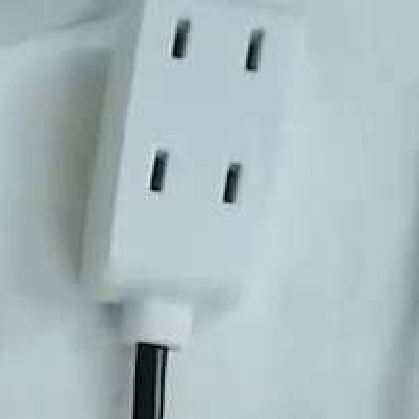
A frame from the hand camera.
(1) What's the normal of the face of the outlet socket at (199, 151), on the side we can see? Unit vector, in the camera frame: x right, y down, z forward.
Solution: [0.27, -0.25, -0.93]
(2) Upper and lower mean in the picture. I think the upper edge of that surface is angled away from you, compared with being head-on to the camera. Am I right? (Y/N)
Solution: Y
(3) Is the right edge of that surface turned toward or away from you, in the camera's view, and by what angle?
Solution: away from me by 15°
